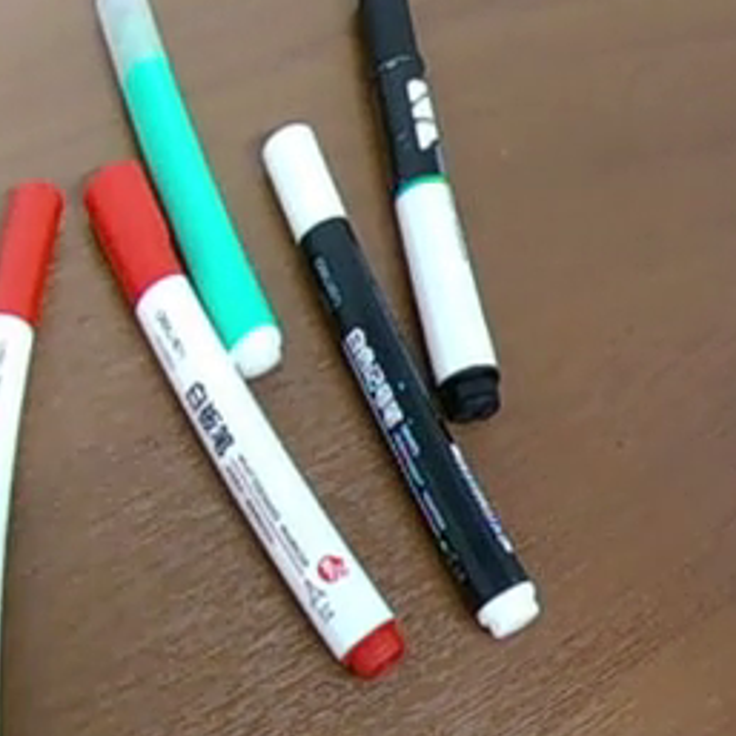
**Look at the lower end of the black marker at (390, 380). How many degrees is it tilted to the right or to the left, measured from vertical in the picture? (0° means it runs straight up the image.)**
26° right

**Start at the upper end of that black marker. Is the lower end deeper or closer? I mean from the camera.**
Closer

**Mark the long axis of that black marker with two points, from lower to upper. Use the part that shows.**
(520, 628) and (280, 129)

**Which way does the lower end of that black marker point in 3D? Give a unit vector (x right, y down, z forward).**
(0.43, 0.82, -0.36)

